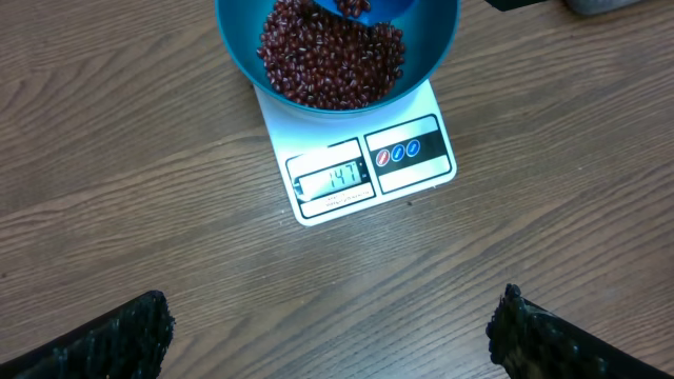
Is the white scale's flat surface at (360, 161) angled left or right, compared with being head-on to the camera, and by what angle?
6° right.
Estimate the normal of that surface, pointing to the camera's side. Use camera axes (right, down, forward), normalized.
(0.04, 0.00, -1.00)
